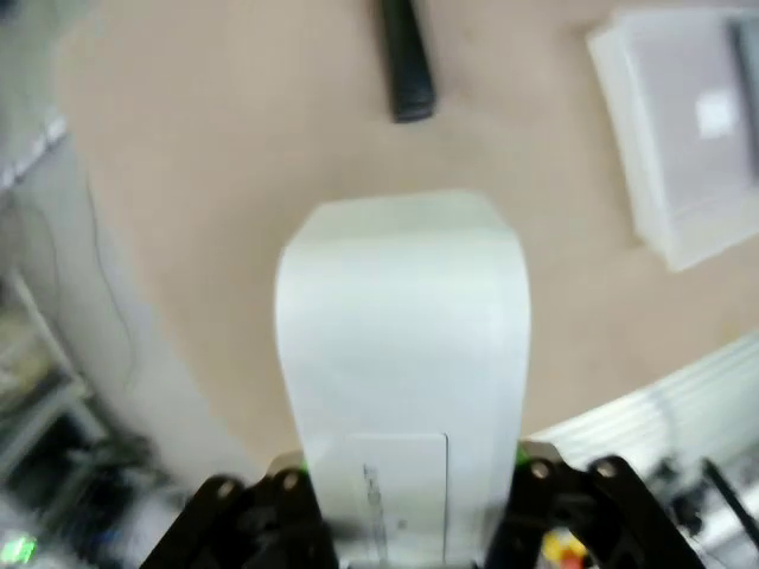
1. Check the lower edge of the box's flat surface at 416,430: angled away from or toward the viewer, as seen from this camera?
away from the viewer
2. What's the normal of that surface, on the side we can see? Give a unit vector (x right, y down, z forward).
[-0.04, 0.34, -0.94]
